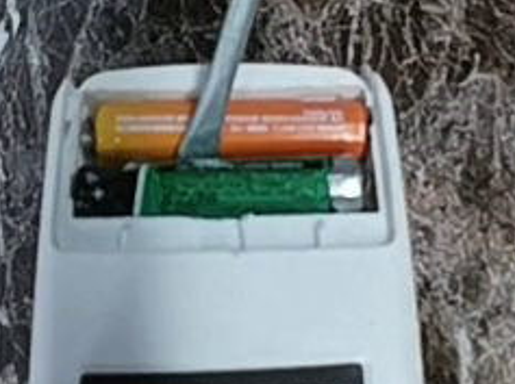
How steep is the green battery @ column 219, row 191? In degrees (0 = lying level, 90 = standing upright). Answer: 18 deg
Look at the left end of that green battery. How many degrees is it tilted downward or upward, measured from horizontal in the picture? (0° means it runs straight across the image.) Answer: 1 deg down
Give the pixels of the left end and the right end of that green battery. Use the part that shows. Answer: column 74, row 193 and column 364, row 188
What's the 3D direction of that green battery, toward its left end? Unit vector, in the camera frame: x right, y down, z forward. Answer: [-1.00, 0.02, -0.03]
